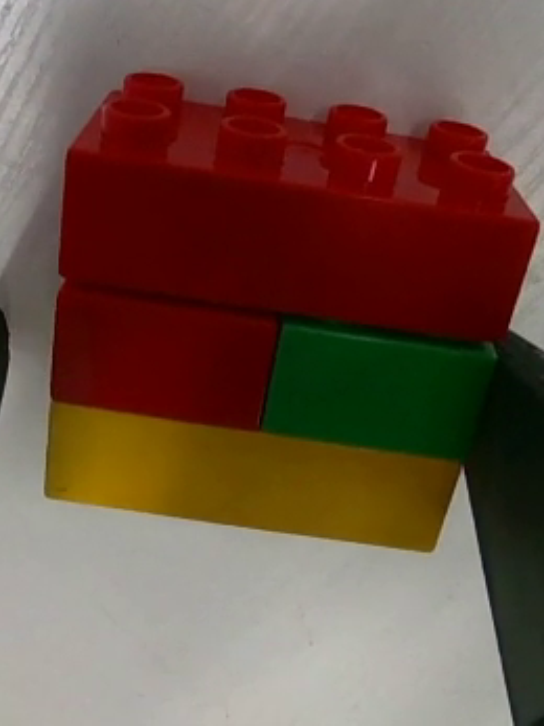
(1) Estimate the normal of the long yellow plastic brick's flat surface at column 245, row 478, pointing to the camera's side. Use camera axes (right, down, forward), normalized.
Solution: x=0.01, y=0.56, z=-0.83
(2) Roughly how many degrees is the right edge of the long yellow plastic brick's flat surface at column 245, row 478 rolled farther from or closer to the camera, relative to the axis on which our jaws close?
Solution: 0°
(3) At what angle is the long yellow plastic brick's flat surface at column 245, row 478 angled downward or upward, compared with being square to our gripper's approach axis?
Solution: up by 26°
